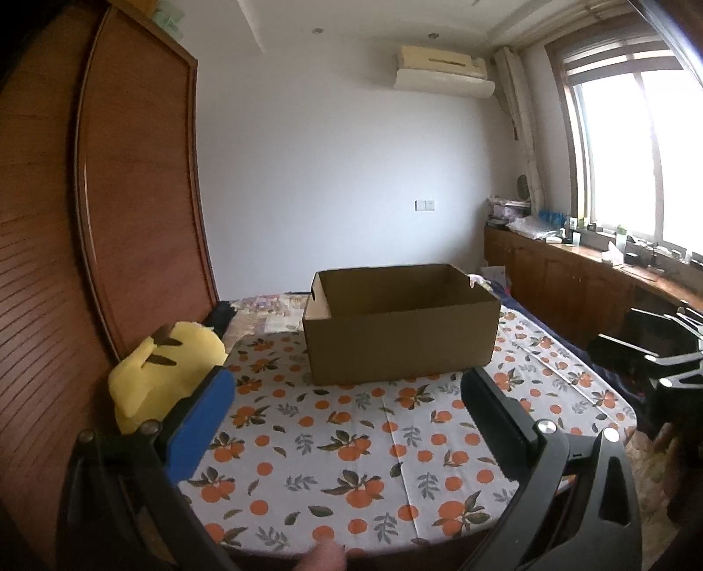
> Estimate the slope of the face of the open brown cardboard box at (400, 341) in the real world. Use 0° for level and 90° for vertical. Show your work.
Normal (right, down, forward): x=0.06, y=0.37, z=-0.93
Up: x=-0.07, y=-0.94, z=-0.33
Result: 87 degrees
